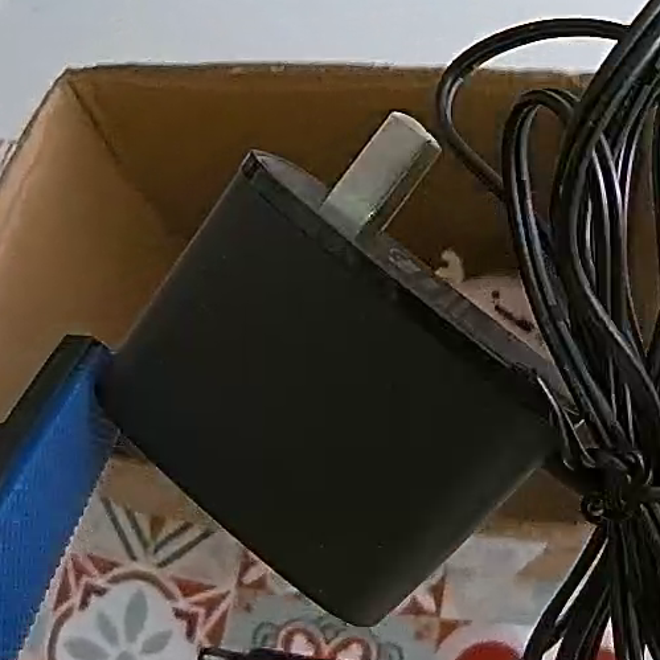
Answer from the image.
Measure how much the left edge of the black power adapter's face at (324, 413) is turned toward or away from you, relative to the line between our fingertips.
14 deg away from me

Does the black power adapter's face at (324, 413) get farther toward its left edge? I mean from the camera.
yes

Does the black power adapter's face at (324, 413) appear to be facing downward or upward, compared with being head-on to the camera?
downward

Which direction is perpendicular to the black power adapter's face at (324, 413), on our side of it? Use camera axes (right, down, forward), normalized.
(-0.30, 0.21, -0.93)

